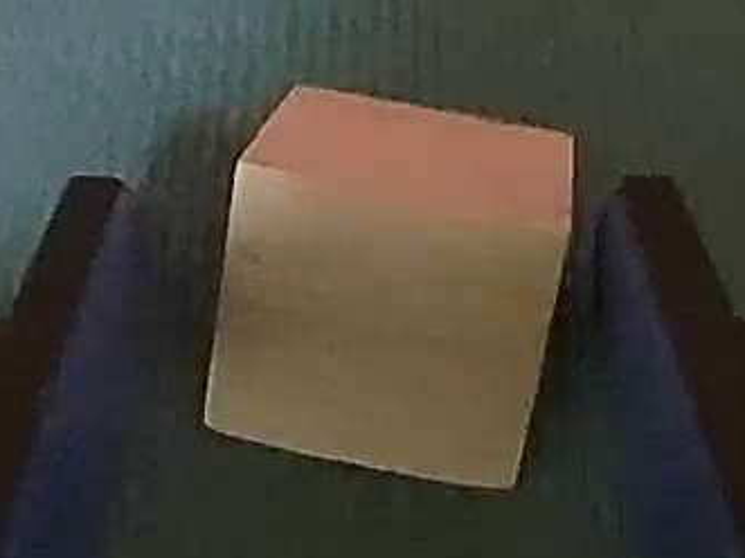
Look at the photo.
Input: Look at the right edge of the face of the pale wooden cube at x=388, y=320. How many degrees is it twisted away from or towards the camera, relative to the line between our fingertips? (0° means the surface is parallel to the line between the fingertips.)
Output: towards the camera by 11 degrees
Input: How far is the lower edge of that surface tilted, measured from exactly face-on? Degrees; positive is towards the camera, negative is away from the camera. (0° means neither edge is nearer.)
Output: -31
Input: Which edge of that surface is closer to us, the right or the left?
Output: the right edge
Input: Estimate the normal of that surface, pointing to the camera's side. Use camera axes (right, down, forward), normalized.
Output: (-0.18, 0.48, -0.86)
